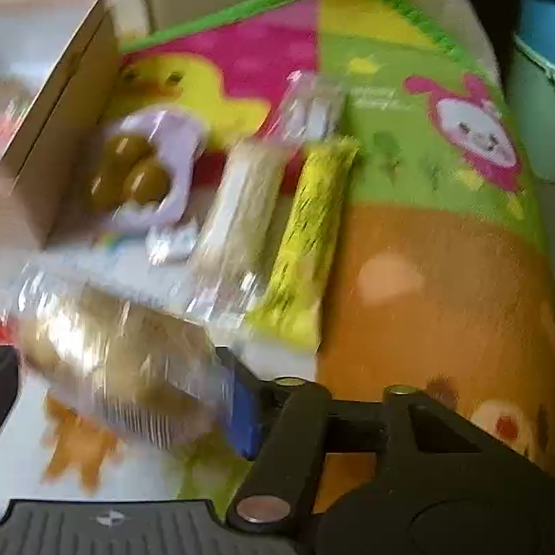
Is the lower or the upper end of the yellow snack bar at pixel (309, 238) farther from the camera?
the upper end
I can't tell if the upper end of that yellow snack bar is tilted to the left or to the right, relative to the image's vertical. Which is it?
to the right
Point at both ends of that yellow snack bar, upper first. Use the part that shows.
(333, 133) and (279, 342)
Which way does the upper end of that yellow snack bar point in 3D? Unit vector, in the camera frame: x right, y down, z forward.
[0.24, -0.77, 0.59]
